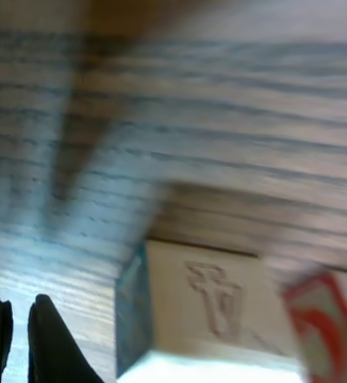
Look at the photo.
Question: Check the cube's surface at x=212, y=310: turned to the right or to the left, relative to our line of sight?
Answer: right

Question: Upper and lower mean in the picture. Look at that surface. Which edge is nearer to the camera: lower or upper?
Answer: lower

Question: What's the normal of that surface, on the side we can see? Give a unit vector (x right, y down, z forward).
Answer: x=0.34, y=-0.69, z=-0.64

